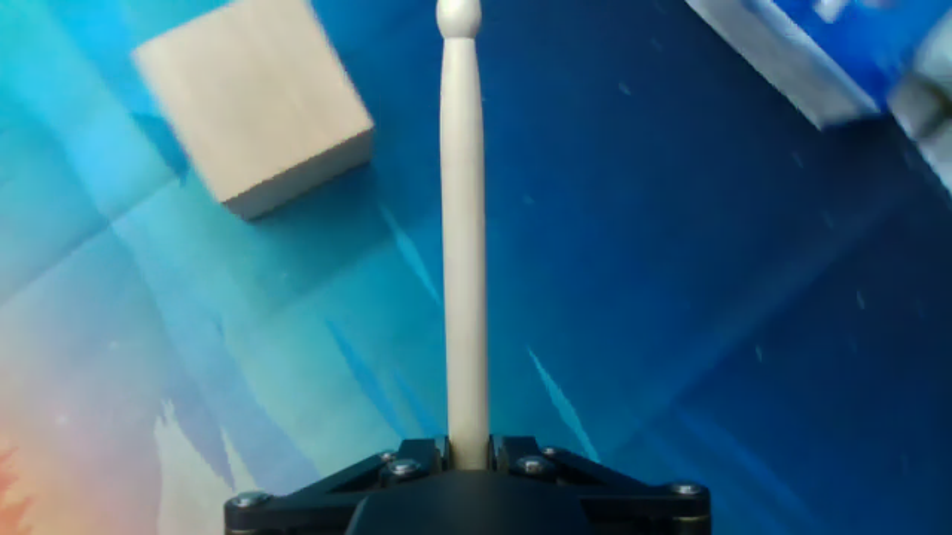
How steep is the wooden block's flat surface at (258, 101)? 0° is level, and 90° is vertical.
1°
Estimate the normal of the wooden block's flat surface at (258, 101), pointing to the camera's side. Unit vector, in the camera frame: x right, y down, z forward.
x=0.11, y=0.01, z=-0.99
